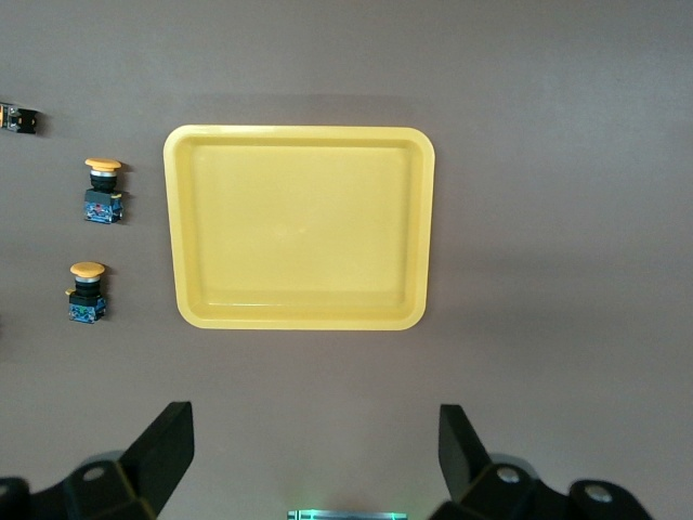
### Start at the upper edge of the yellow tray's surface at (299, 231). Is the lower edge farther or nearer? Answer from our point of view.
Farther

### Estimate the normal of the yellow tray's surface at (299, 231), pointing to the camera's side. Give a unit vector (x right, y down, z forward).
[-0.01, 0.23, -0.97]

